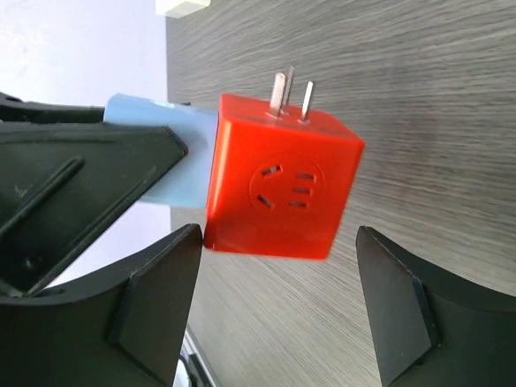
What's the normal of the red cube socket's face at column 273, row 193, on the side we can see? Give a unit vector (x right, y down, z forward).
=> (0.08, 0.40, -0.92)
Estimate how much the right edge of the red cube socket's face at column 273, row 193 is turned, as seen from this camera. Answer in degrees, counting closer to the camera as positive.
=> -7
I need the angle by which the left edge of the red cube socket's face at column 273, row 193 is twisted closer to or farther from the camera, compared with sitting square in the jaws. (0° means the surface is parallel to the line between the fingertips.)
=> closer to the camera by 8°
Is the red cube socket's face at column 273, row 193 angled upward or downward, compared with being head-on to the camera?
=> downward
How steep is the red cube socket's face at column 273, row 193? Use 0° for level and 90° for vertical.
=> 69°
